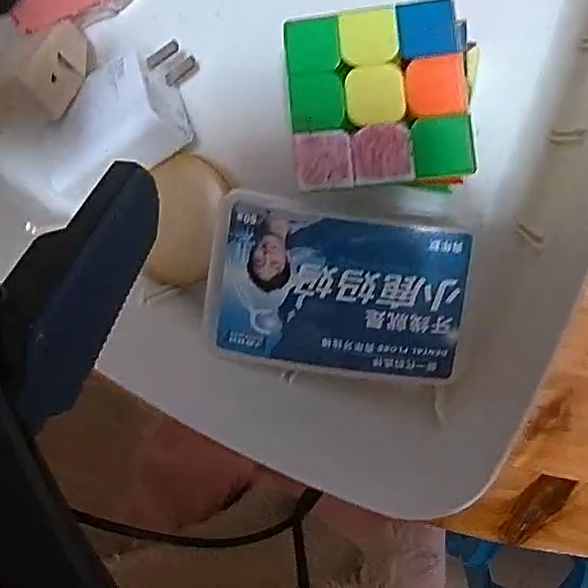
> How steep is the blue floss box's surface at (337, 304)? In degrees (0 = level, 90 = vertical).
9 degrees
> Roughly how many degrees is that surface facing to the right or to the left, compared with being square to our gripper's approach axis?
1 degree right
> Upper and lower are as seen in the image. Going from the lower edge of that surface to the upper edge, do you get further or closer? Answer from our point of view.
closer
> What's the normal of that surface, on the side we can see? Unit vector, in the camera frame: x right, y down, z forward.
(-0.12, 0.24, -0.96)
